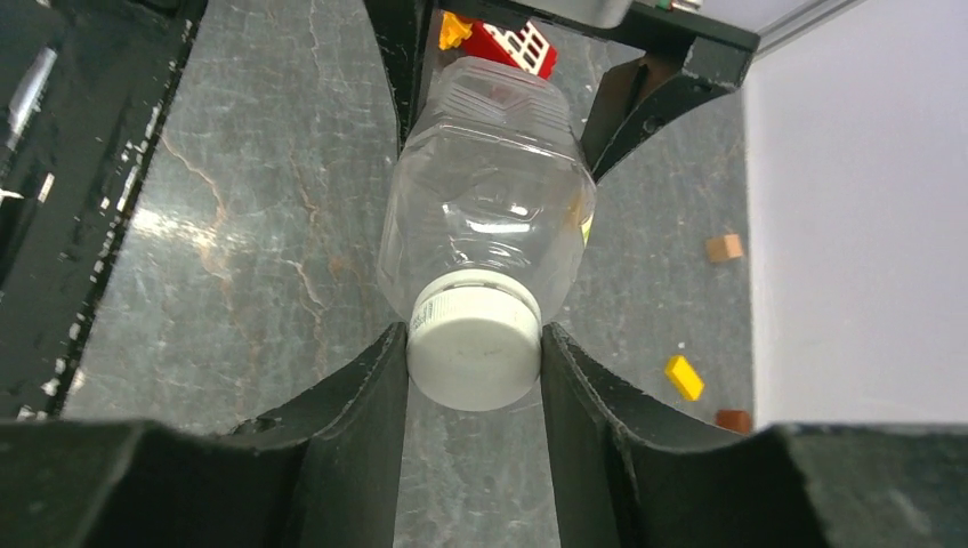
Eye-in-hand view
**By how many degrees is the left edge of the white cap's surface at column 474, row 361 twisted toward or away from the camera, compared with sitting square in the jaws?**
toward by 2 degrees

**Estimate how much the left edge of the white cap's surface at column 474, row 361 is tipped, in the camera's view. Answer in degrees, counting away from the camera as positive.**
-1

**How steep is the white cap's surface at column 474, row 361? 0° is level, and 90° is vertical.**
51 degrees

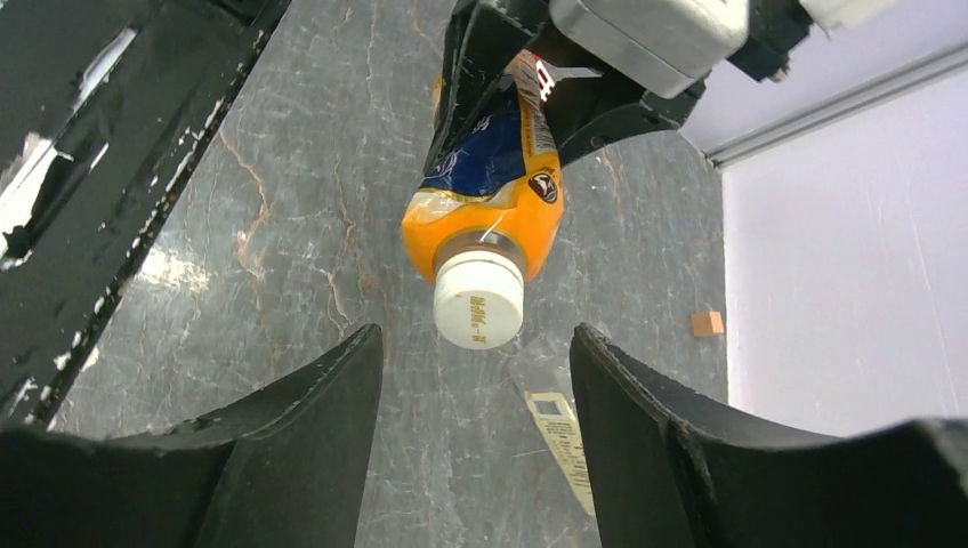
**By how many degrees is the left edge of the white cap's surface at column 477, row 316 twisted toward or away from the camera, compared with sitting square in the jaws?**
away by 4 degrees

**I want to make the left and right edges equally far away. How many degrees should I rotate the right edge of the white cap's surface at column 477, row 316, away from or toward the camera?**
turn it away from the camera by 5 degrees

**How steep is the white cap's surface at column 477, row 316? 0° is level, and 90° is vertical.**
66 degrees

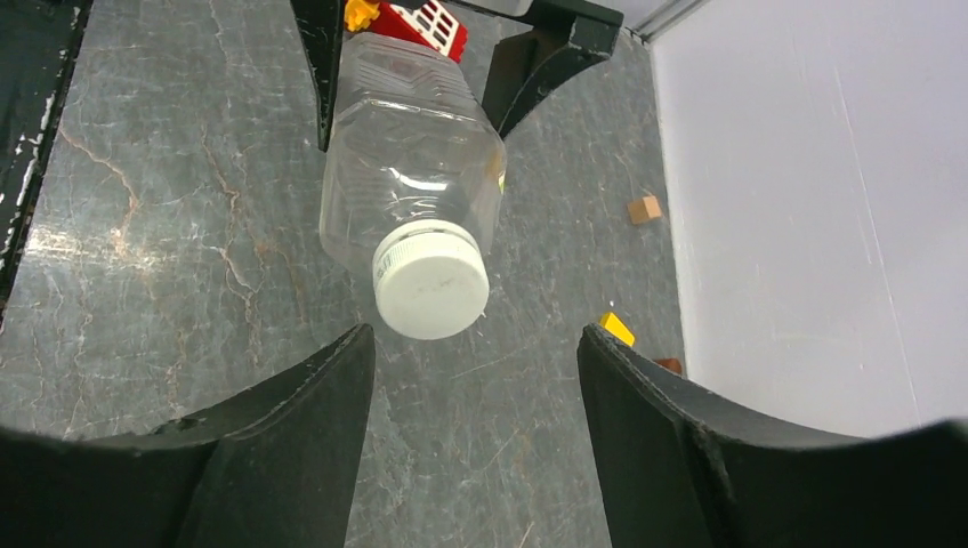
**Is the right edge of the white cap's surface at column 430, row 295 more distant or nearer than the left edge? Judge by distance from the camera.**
more distant

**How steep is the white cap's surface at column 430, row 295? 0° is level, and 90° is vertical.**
52 degrees

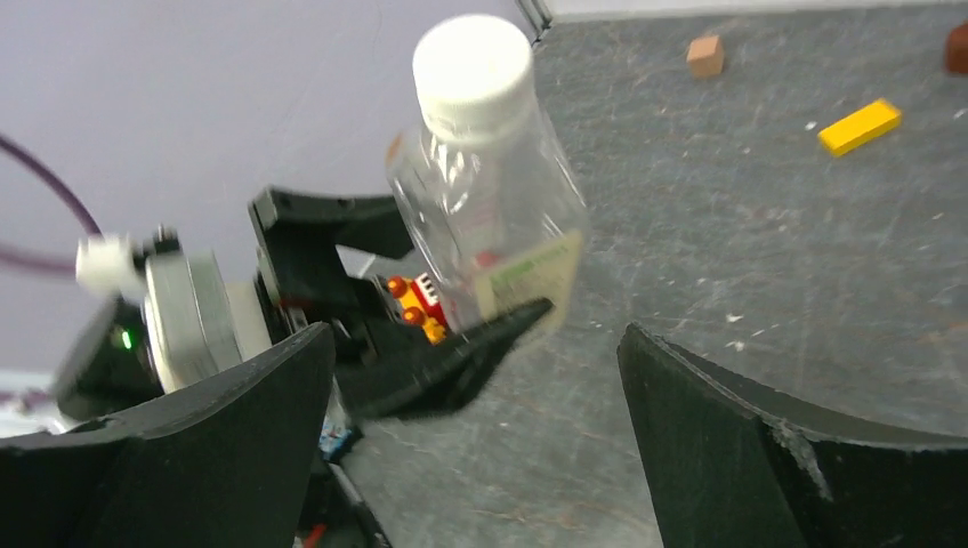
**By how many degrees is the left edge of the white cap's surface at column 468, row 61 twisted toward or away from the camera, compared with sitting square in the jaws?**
away by 4 degrees

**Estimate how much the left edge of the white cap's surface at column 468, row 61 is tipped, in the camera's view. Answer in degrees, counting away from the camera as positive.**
8

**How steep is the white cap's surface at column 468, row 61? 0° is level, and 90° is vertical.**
32 degrees

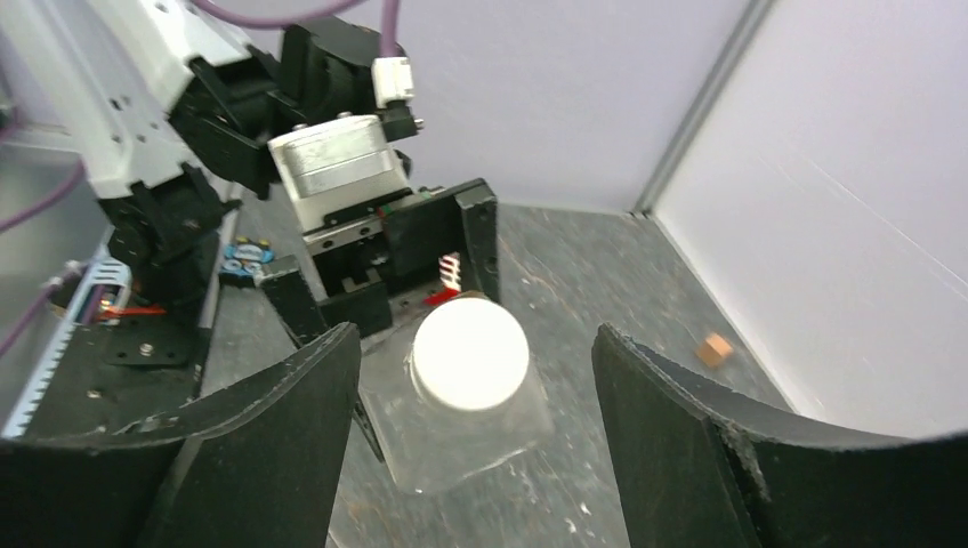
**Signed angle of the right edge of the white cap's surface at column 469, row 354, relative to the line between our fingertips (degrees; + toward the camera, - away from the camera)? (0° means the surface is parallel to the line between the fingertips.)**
-8

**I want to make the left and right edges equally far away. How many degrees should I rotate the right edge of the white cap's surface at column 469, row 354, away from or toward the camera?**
turn it toward the camera by 6 degrees

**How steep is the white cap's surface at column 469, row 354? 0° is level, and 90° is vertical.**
24 degrees

